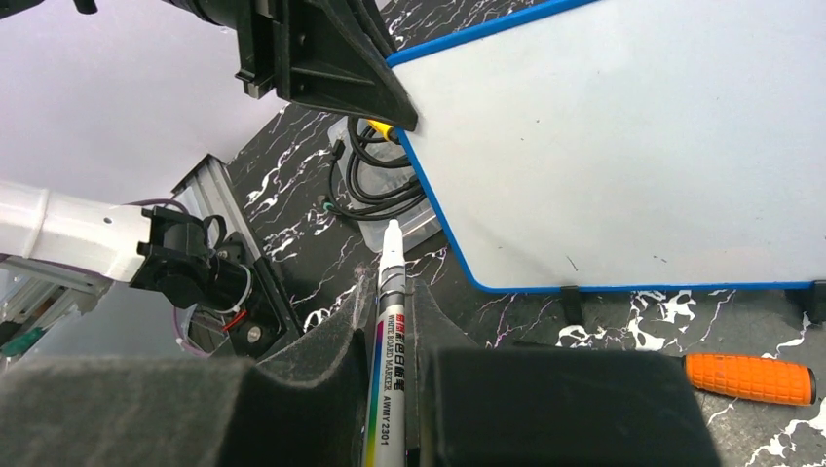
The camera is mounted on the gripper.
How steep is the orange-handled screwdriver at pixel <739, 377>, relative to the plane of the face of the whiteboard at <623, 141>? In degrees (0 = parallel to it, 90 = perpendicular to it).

5 degrees

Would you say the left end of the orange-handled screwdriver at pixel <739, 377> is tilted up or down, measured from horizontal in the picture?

Up

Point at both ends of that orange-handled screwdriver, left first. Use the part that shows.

<675, 368> and <816, 388>

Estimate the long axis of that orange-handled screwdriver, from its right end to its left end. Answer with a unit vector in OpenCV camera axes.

[-0.84, 0.01, 0.54]

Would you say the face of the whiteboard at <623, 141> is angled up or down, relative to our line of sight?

Down

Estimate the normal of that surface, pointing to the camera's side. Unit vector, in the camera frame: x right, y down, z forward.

[-0.30, 0.69, -0.65]

